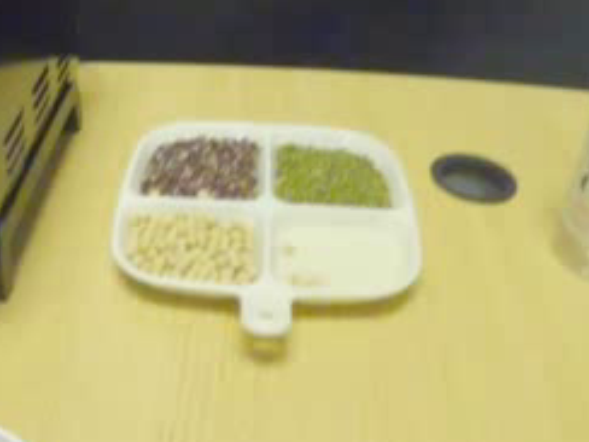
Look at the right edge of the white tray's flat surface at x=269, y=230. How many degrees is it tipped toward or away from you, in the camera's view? away by 7 degrees
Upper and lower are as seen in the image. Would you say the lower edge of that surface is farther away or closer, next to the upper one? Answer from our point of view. closer
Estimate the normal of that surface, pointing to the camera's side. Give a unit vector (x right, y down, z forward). (0.10, -0.76, -0.64)
